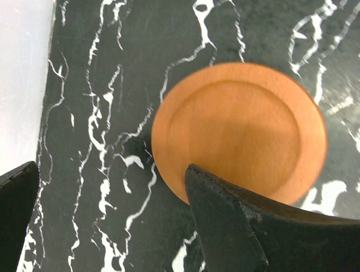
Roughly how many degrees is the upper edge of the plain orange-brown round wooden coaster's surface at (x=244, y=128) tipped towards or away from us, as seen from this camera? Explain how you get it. Normal (right, down, forward): x=-0.27, y=0.12, z=-0.96
Result: towards by 5 degrees
